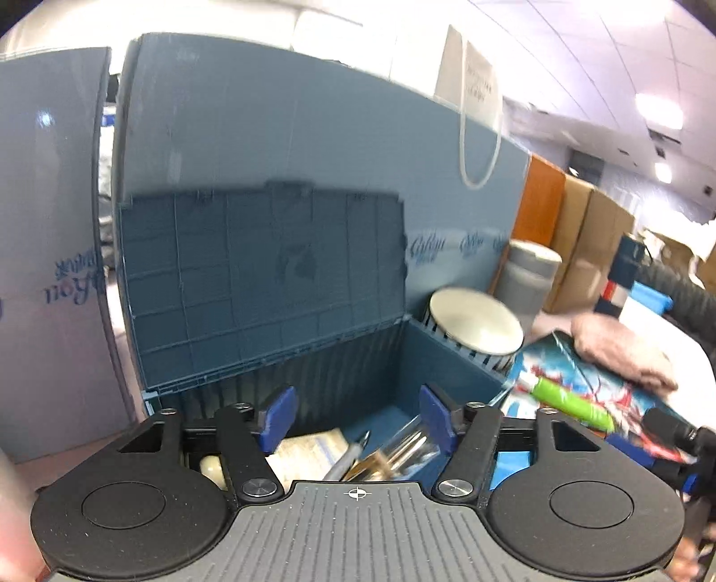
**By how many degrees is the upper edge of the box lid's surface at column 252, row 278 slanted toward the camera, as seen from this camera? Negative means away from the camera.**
5

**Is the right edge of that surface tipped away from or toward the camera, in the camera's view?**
away

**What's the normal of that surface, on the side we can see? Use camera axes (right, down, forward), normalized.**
x=0.68, y=0.11, z=-0.73

